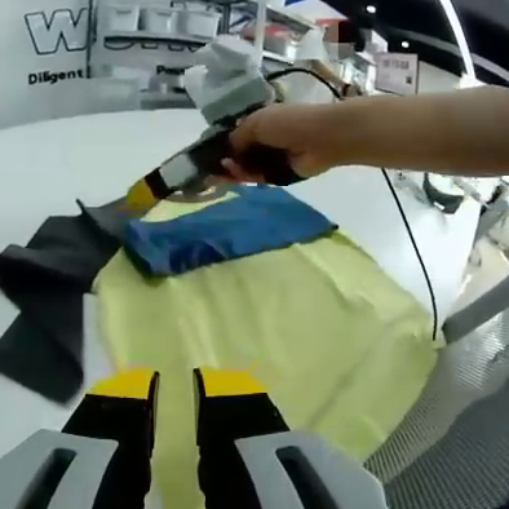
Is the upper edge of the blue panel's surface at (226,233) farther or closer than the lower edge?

Farther.

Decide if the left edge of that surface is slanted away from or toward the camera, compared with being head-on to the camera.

Toward the camera.

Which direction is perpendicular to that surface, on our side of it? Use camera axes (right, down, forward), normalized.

[0.22, -0.79, -0.58]

